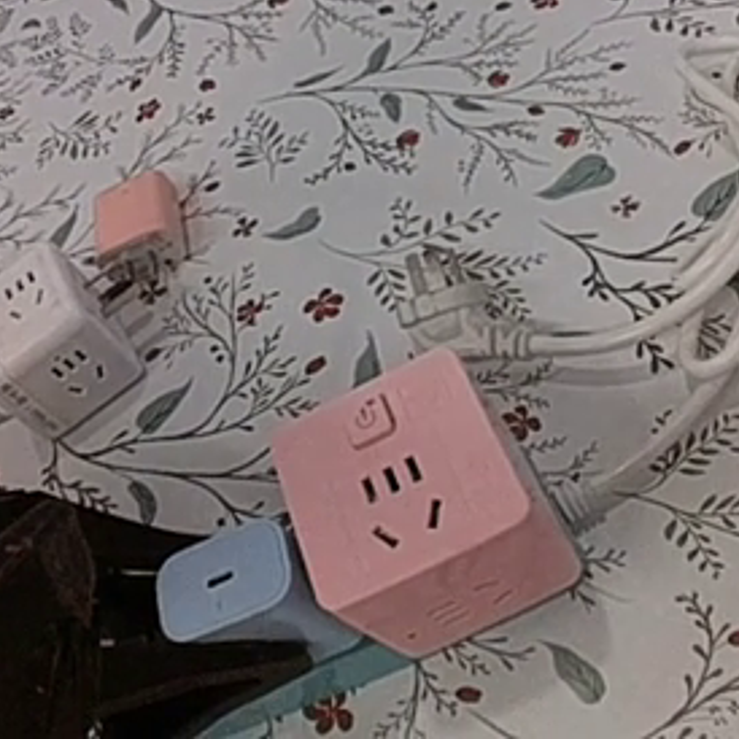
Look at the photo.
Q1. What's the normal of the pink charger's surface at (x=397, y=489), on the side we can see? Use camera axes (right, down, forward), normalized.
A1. x=-0.35, y=-0.44, z=-0.83

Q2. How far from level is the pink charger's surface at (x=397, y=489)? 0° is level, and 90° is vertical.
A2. 2 degrees

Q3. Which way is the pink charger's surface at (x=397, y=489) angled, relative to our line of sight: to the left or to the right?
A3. left

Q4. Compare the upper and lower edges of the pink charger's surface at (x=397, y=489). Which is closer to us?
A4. lower

